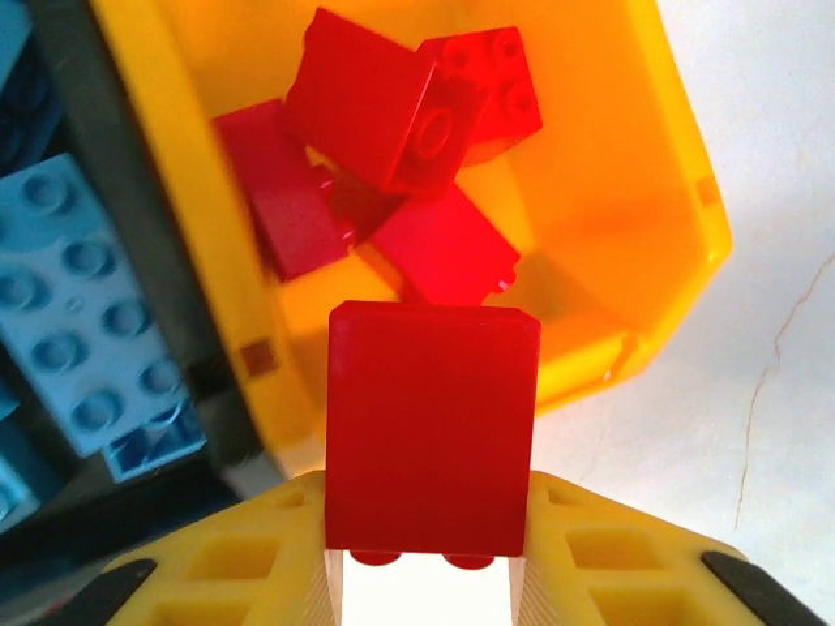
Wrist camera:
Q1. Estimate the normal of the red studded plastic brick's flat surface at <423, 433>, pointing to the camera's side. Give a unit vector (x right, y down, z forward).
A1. (0.02, 0.11, -0.99)

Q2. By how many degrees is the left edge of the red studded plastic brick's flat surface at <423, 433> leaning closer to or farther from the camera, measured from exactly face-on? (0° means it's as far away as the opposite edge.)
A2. closer by 2 degrees

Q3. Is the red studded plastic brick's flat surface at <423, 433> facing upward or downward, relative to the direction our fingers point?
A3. up

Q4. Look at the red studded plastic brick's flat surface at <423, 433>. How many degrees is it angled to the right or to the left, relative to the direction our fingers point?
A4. right by 2 degrees

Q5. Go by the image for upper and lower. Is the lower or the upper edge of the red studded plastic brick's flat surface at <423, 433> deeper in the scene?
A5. lower

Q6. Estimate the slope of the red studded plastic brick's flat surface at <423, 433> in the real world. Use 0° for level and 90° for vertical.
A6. 16 degrees

